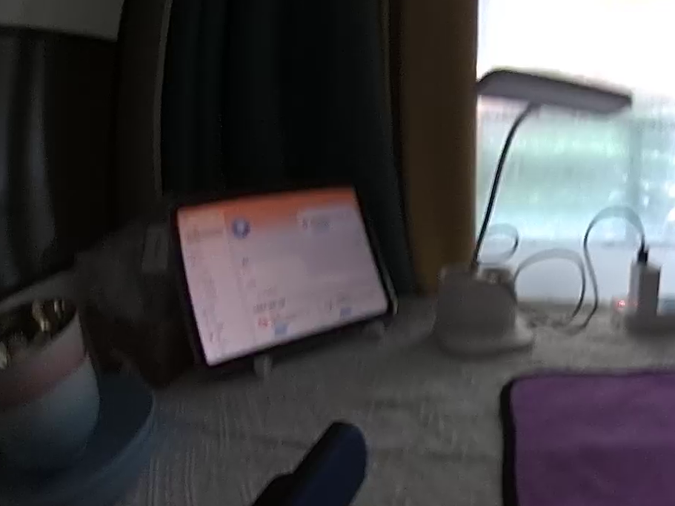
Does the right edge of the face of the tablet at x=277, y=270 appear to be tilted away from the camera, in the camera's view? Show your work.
Normal (right, down, forward): (0.40, -0.31, -0.86)
Result: yes

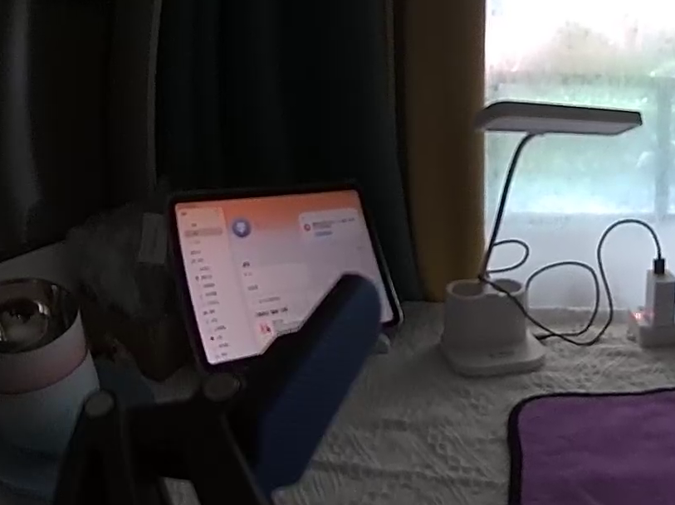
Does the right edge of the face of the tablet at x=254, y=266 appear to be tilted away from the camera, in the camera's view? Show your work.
Normal (right, down, forward): (0.41, -0.22, -0.88)
Result: yes

